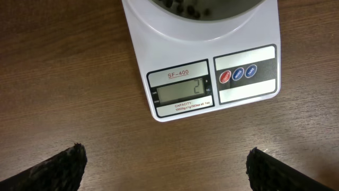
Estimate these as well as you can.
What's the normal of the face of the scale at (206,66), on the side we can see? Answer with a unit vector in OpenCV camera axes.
x=0.03, y=0.32, z=-0.95
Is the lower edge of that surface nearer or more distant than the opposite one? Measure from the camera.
More distant.
